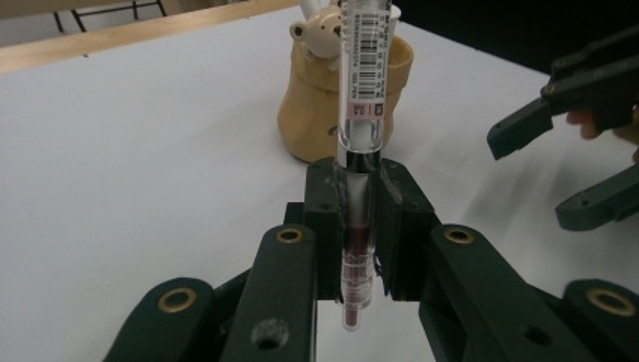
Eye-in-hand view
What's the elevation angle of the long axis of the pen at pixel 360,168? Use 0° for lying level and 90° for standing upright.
65°
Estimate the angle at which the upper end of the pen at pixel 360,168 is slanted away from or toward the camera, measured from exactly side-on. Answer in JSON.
{"direction": "toward", "degrees": 23}
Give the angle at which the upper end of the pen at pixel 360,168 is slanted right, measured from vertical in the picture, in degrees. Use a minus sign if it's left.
2
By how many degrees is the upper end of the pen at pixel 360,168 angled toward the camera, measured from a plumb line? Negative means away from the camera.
-21
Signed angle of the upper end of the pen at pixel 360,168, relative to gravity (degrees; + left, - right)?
15
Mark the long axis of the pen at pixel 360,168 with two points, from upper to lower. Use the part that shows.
366,0 and 355,330
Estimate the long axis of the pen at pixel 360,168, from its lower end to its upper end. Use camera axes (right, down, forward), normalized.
[-0.01, -0.94, -0.35]
